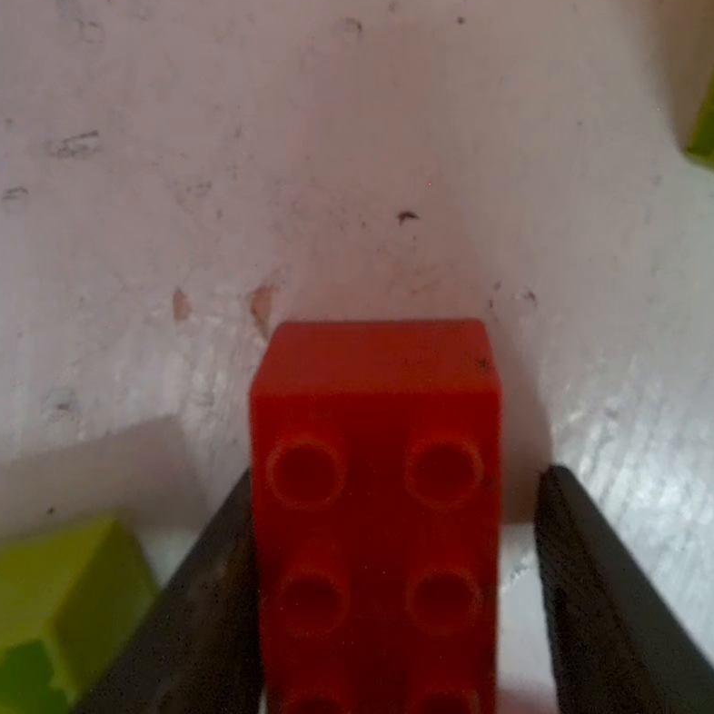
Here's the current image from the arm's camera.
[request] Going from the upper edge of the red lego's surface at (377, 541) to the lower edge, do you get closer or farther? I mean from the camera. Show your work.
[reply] Normal (right, down, forward): (-0.07, 0.39, -0.92)
Result: Farther
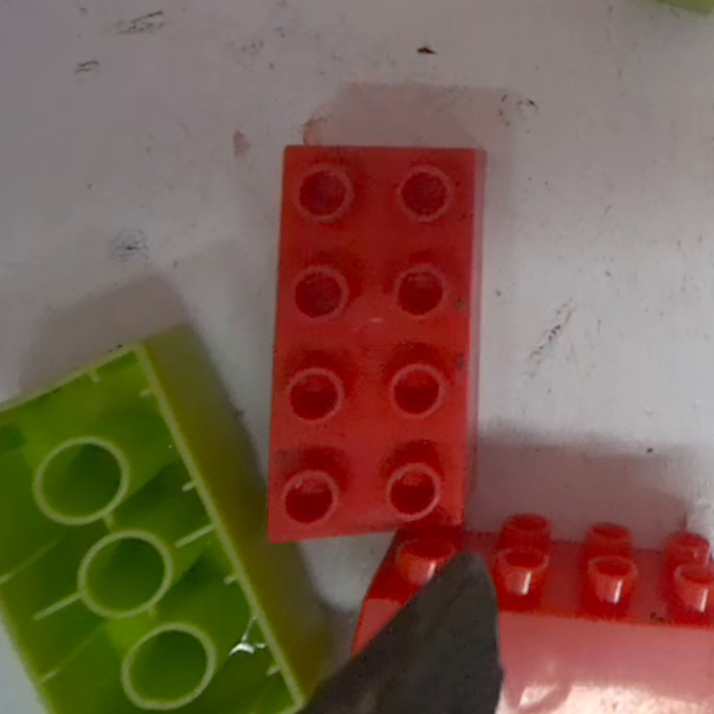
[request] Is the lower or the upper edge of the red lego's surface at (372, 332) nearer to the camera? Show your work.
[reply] Normal (right, down, forward): (-0.20, 0.19, -0.96)
Result: Upper
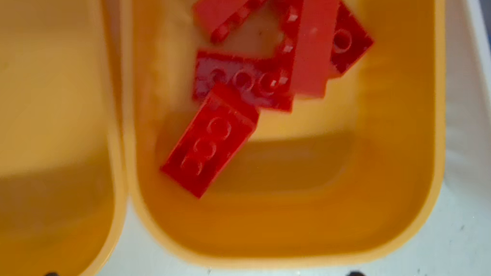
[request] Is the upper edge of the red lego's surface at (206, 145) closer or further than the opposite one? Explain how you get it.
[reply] Normal (right, down, forward): (-0.08, 0.47, -0.88)
Result: Closer
